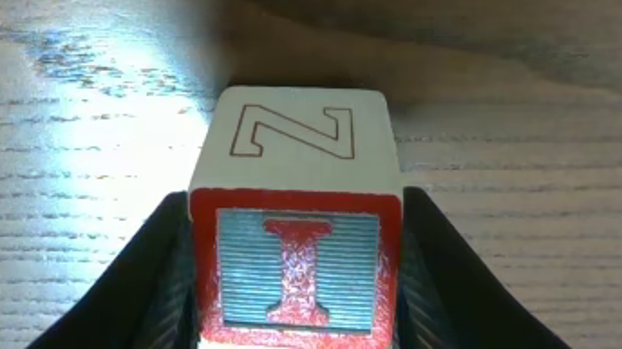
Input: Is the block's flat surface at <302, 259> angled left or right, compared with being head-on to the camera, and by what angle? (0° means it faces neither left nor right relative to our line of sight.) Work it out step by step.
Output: Normal (right, down, forward): (-0.02, 0.43, -0.90)
Result: 2 degrees left
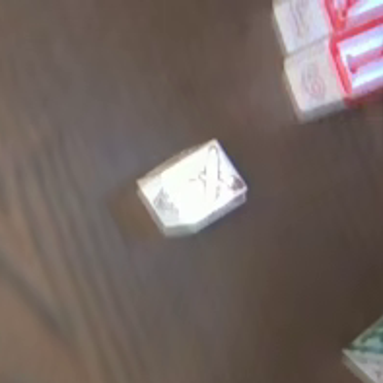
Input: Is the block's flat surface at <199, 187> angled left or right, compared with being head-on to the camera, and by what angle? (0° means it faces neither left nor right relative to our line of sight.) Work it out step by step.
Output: Normal (right, down, forward): (0.39, -0.16, -0.91)
Result: 24 degrees right
